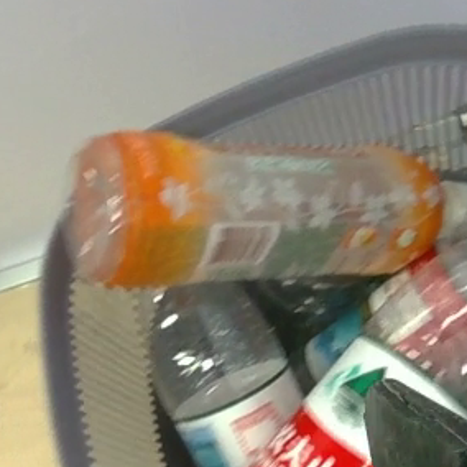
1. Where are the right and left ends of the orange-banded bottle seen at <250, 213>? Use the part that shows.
<441, 215> and <67, 211>
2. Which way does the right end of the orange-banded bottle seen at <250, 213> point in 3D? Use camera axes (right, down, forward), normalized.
[0.84, 0.00, 0.55]
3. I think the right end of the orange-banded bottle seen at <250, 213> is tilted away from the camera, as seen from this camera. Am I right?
Yes
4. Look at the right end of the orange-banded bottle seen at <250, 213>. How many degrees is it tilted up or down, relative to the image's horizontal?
1 deg down
